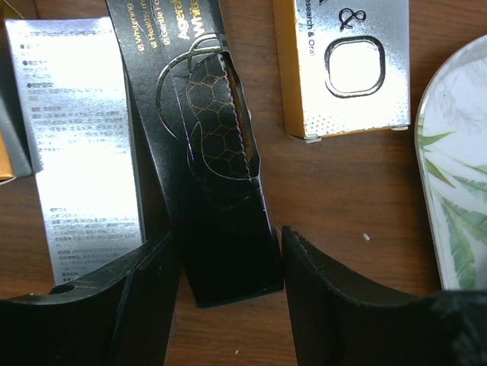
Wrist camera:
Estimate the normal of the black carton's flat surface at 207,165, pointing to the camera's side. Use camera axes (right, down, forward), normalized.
[-0.04, 0.20, -0.98]
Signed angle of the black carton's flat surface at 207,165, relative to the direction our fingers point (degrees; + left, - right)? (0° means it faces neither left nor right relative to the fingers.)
2
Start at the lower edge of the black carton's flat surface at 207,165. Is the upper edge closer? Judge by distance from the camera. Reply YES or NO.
YES
